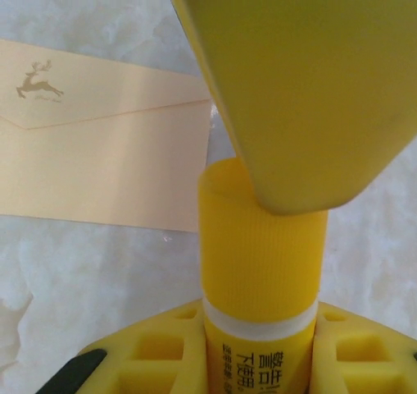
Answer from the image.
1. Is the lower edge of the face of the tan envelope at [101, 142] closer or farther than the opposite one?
Closer.
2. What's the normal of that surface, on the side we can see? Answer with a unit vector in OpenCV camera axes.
[0.11, -0.17, -0.98]
